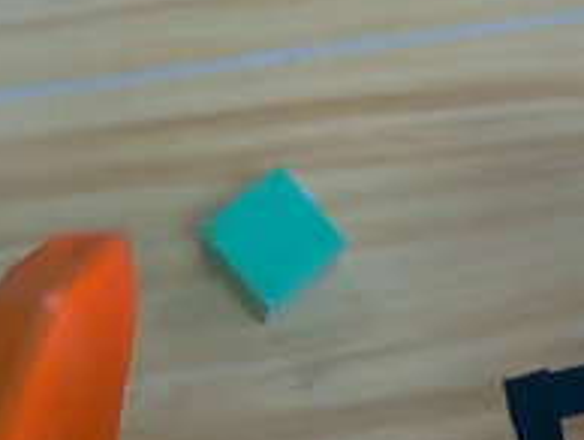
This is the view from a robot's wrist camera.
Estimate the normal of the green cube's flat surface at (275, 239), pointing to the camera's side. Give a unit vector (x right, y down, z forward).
(0.06, -0.24, -0.97)

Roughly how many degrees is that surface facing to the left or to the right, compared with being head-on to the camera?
Right by 3 degrees

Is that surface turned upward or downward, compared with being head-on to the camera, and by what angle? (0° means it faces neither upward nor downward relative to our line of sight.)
Up by 13 degrees

